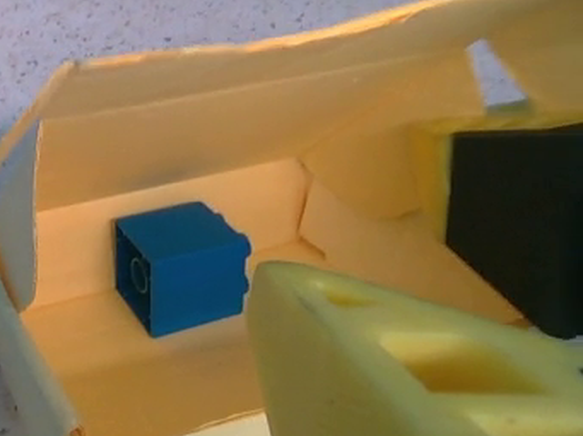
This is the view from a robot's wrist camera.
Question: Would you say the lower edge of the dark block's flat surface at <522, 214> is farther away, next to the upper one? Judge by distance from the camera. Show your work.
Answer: Normal (right, down, forward): [-0.78, 0.28, -0.56]
Result: Yes

